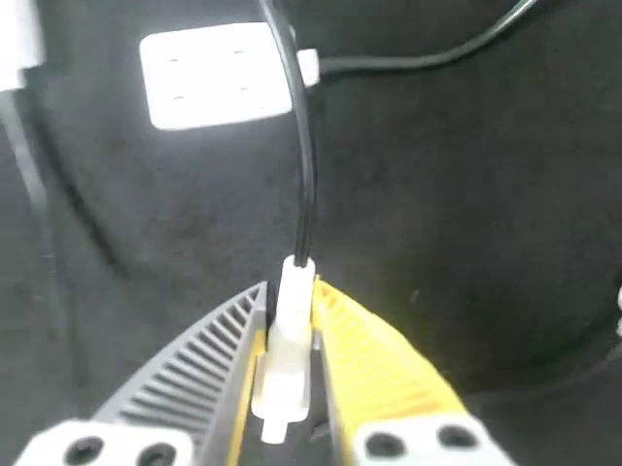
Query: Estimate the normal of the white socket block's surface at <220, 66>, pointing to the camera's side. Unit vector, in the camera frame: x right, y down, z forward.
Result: x=0.01, y=0.18, z=-0.98
